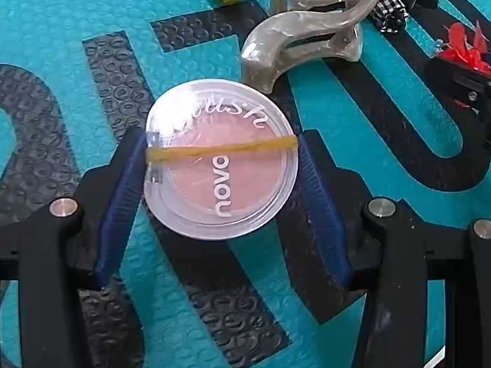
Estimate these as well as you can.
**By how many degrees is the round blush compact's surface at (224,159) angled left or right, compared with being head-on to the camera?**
5° right

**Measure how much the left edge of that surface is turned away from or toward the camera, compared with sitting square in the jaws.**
3° toward the camera

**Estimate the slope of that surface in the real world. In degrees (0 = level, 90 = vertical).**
12°

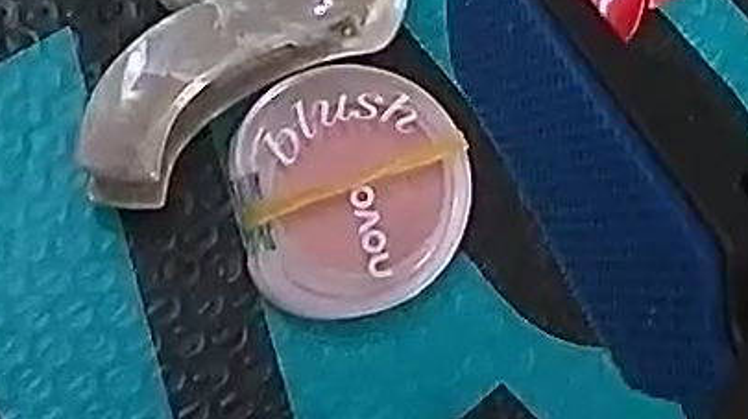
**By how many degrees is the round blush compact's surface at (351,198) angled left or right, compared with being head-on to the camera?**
18° right

